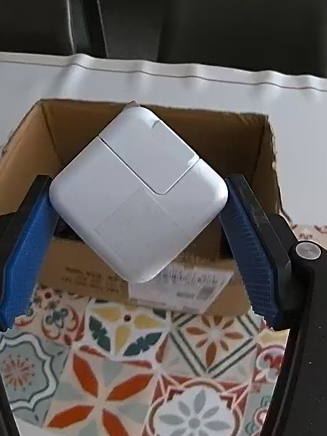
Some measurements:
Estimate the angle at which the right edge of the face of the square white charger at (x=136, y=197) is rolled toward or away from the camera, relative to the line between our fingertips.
toward by 3 degrees

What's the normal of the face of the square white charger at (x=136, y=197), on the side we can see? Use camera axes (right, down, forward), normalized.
x=0.01, y=0.10, z=-0.99

